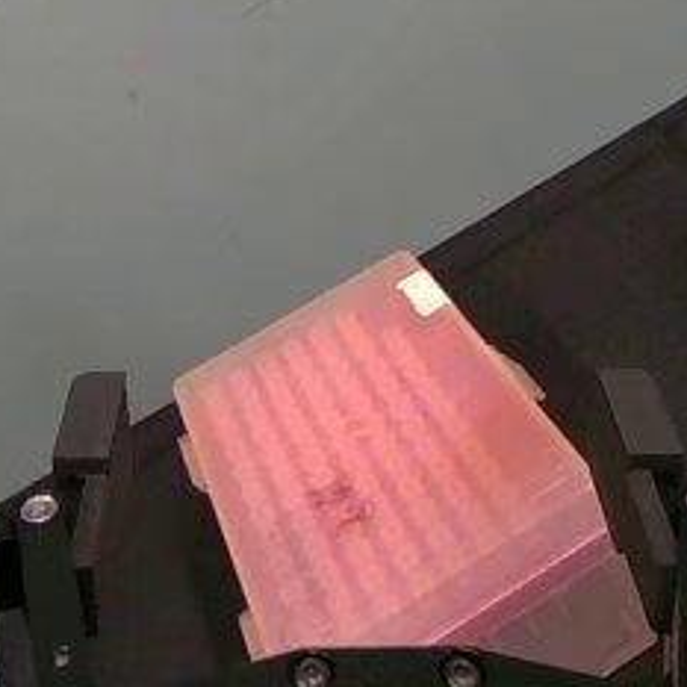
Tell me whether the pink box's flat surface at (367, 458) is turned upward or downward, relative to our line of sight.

Up

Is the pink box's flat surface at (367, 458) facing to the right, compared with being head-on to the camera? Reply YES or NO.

NO

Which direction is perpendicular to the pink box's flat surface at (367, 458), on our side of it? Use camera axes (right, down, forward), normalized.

x=-0.35, y=-0.71, z=-0.62

